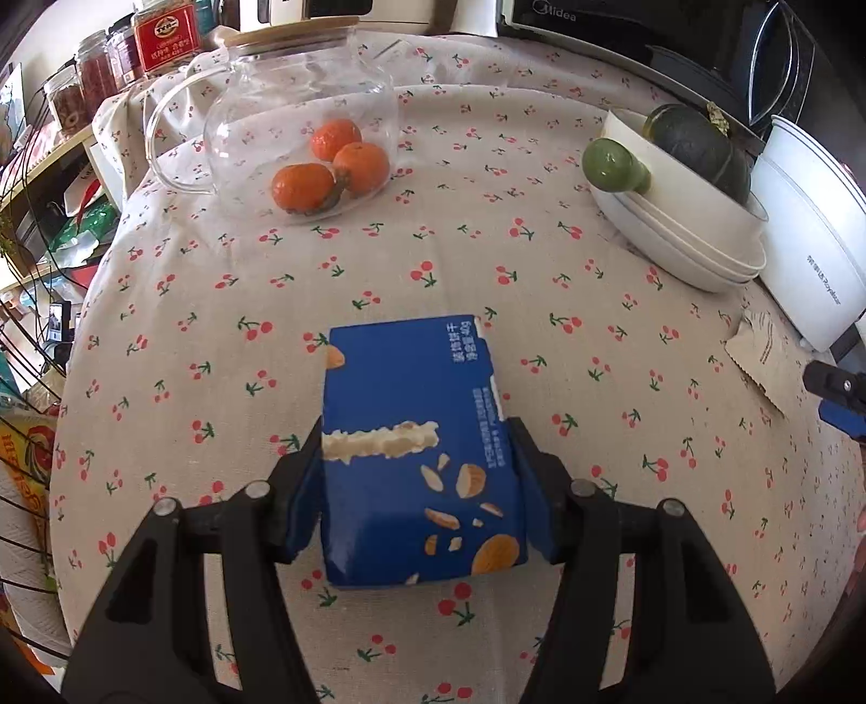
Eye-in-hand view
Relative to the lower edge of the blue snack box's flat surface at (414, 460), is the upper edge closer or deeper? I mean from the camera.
Deeper
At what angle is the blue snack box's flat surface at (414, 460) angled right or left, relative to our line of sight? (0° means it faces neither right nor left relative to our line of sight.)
0 deg
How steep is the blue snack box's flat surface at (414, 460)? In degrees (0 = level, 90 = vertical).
4 deg
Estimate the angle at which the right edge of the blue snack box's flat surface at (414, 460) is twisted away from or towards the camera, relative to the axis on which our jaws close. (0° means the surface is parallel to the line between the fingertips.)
0 deg
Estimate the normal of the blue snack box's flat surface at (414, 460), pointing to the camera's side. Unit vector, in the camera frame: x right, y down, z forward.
[0.05, -0.55, -0.83]
